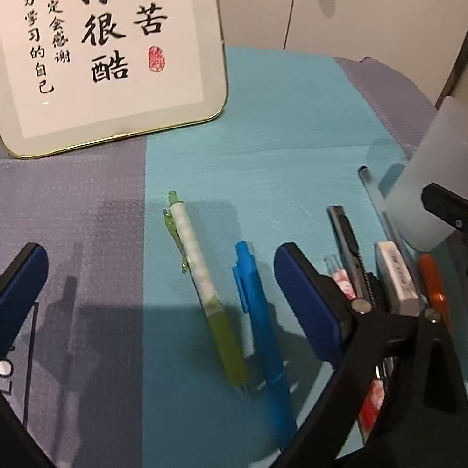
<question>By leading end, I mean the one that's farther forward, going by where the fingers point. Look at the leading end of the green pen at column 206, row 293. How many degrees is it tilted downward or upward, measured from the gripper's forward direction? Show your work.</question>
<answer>Ends: upper column 167, row 192; lower column 245, row 392
Axis, lower to upper (right, down, forward): [-0.41, -0.84, 0.35]
Fingers: [-0.23, -0.48, 0.85]
Result: up by 33°</answer>
